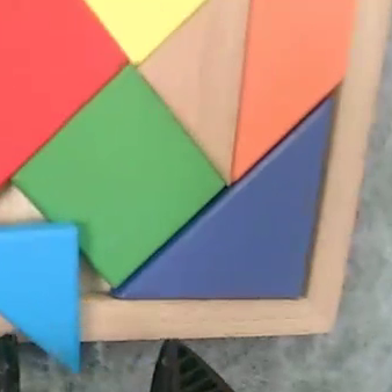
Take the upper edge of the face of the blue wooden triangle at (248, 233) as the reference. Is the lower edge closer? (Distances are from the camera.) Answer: No
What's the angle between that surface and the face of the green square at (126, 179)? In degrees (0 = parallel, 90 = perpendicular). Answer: 2°
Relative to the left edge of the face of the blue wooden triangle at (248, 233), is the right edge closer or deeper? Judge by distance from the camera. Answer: Deeper
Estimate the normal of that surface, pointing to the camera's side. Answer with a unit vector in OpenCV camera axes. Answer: (0.42, 0.09, -0.90)
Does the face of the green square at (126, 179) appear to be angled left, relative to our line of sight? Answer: No
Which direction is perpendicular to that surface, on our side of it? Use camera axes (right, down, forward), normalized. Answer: (0.41, 0.12, -0.90)
